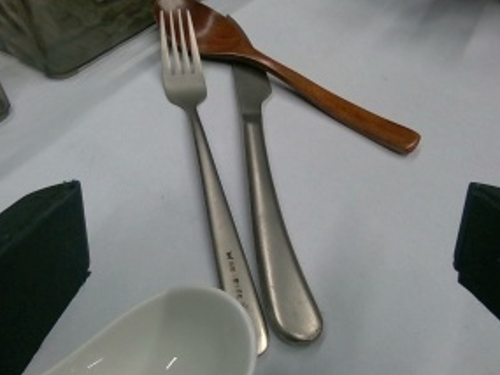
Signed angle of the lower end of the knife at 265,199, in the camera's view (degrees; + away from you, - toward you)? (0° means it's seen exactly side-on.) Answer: -41
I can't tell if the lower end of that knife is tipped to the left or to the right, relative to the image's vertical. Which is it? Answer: To the right.
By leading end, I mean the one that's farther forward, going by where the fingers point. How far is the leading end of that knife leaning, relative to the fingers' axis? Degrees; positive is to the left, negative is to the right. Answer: 6
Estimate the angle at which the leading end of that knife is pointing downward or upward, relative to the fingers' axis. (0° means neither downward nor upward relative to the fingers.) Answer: Upward by 32°.
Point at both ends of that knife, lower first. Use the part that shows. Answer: 291,345 and 241,62
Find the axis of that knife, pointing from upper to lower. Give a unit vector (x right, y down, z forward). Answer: [0.12, 0.78, -0.61]
